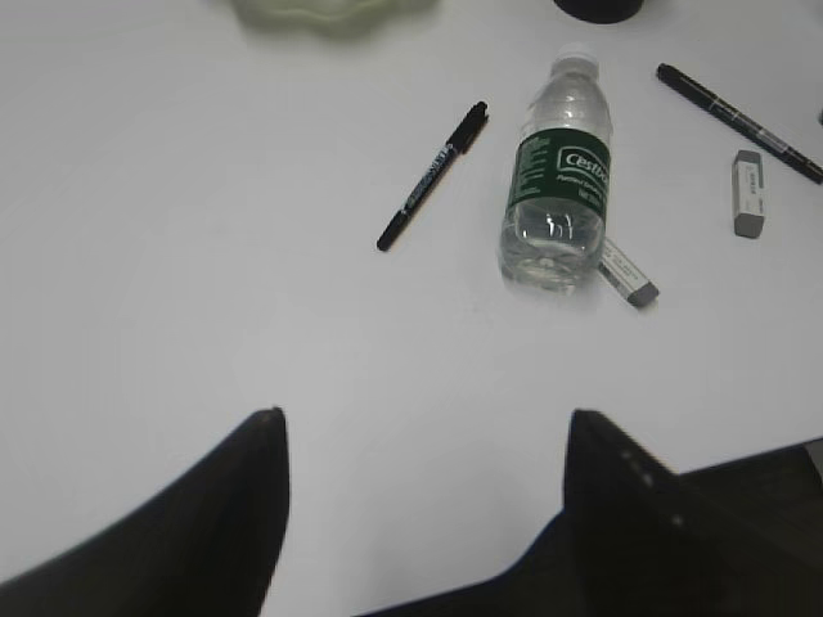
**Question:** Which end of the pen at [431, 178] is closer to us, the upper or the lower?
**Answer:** the lower end

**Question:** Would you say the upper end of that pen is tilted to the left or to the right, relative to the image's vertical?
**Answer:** right

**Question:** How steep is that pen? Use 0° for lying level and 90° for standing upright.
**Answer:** 0 degrees

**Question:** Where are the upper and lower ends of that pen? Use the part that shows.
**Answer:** [487, 104] and [378, 248]

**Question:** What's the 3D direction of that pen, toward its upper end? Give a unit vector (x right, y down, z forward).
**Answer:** [0.52, -0.76, 0.40]

